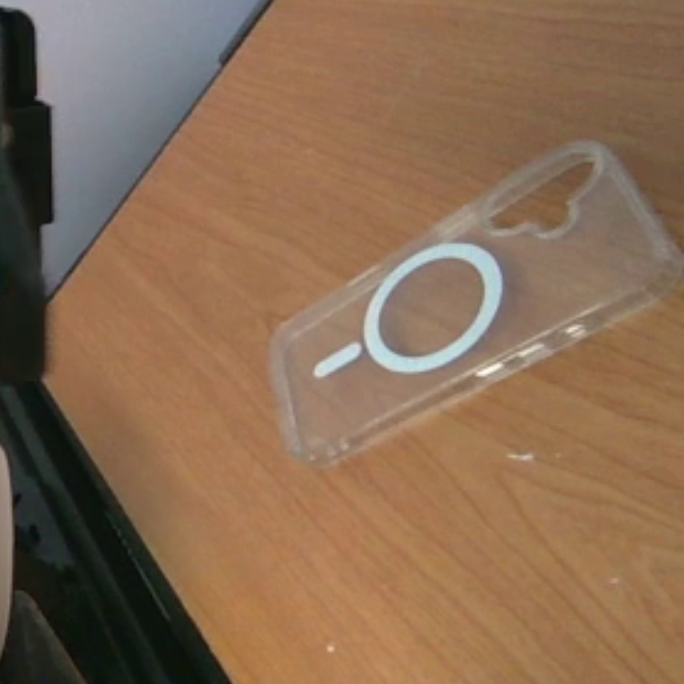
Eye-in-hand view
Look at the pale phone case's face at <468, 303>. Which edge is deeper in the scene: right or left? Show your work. Normal (right, down, forward): x=-0.60, y=-0.43, z=-0.67
Result: left
